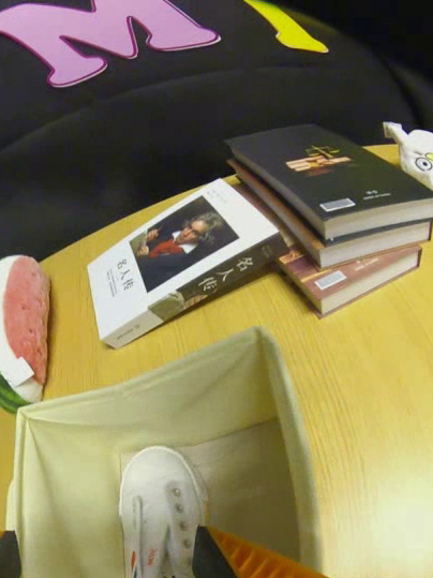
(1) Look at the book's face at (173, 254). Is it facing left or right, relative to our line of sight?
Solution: Left.
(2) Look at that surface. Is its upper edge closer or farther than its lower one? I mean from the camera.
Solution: Farther.
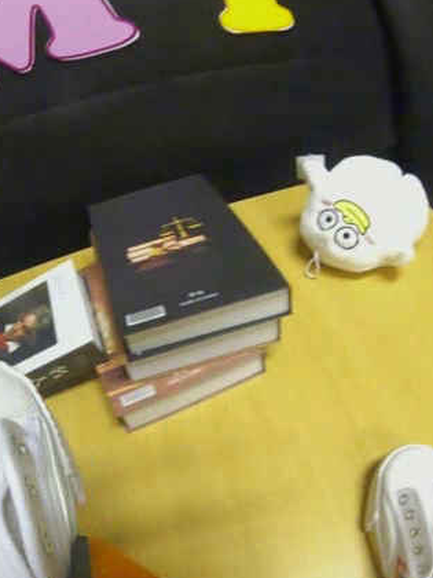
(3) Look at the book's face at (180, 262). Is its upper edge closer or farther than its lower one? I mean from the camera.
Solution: Farther.
